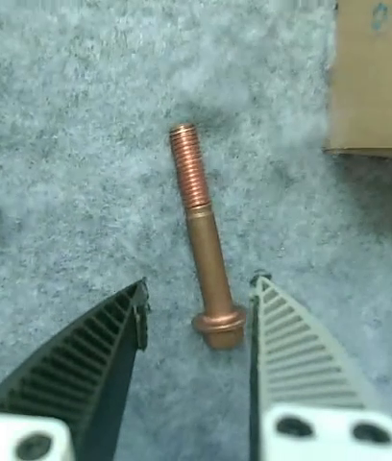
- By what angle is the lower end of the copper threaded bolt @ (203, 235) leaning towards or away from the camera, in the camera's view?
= 8° away from the camera
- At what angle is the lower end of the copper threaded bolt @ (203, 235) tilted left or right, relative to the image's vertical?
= 12° right
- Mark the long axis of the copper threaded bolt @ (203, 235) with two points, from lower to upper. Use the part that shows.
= (227, 348) and (180, 124)
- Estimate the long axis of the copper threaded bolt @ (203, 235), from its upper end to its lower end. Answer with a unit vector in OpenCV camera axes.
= (0.20, 0.97, 0.11)
